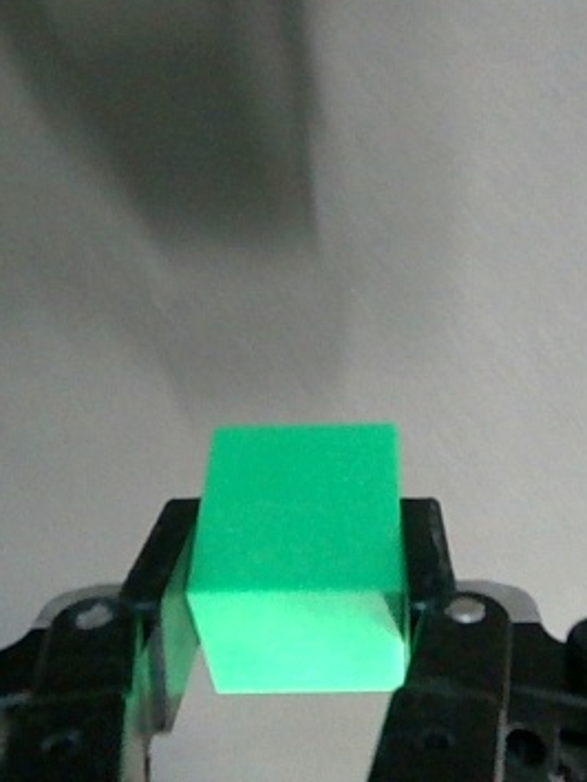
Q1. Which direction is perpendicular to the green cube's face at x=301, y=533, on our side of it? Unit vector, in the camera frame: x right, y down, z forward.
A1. (-0.06, -0.69, -0.72)

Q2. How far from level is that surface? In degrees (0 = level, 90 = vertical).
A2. 86 degrees

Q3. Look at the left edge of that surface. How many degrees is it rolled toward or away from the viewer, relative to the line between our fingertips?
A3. 0 degrees

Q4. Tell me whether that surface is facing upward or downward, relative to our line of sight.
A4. Upward

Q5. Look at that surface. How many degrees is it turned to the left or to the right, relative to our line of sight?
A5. To the left by 4 degrees

